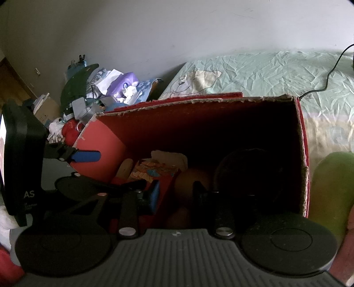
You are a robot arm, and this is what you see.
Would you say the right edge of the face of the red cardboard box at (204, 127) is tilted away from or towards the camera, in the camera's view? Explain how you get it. Normal (right, down, forward): (-0.35, 0.80, -0.48)
Result: towards
